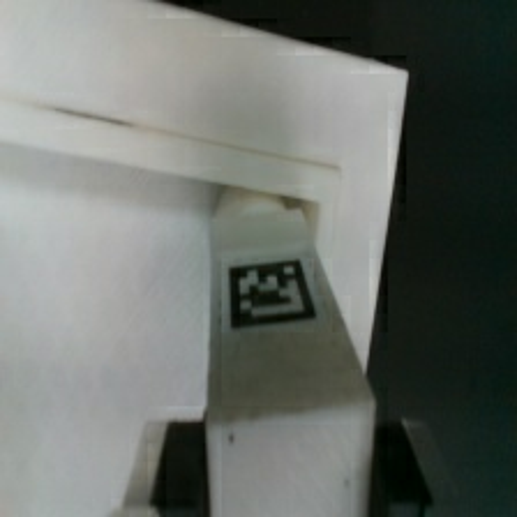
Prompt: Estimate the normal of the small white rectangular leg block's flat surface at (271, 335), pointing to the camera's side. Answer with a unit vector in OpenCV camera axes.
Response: x=-0.03, y=-0.88, z=-0.48

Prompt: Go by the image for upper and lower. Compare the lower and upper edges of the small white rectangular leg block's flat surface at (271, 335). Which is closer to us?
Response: The lower edge.

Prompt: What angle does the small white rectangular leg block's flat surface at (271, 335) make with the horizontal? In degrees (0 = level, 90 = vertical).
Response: 83 degrees.

